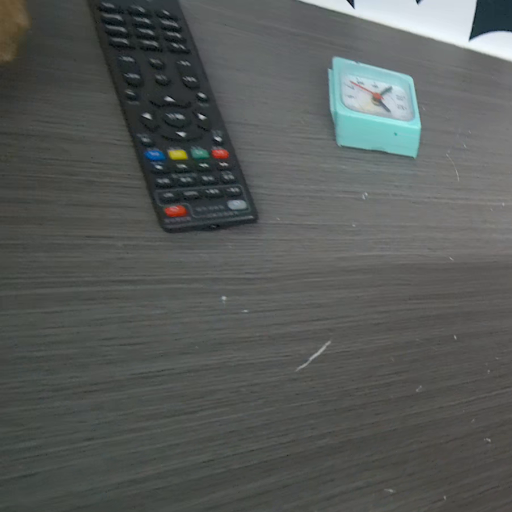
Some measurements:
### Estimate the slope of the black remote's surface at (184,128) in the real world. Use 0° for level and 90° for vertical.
5 degrees

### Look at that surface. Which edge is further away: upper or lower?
The upper edge

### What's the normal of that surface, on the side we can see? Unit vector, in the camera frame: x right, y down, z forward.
[-0.10, -0.51, -0.85]

